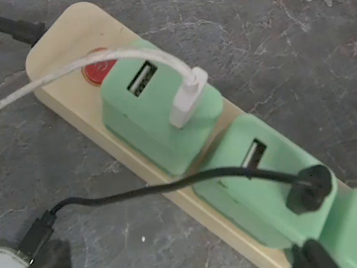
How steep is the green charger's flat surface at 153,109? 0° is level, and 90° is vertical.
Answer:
7 degrees
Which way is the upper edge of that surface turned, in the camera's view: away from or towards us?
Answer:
Away
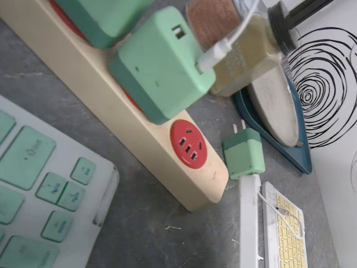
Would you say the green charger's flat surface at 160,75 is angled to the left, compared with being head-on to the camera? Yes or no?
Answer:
Yes
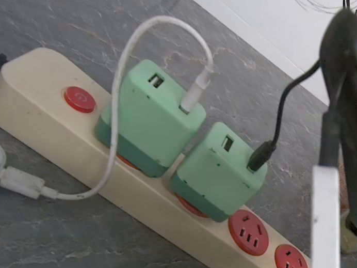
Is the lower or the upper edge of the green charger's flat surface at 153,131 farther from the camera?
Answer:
Lower
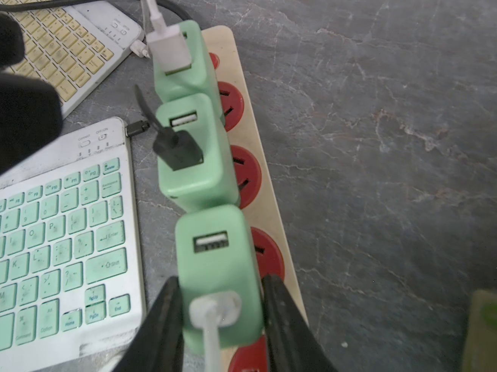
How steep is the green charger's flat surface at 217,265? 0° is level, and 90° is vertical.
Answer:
4 degrees
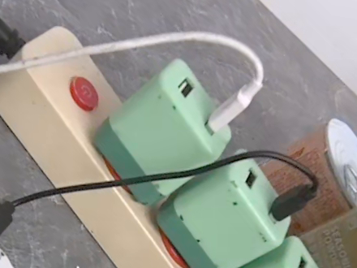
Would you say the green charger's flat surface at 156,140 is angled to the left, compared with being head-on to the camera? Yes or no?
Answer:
Yes
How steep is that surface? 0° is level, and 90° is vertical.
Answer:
86 degrees
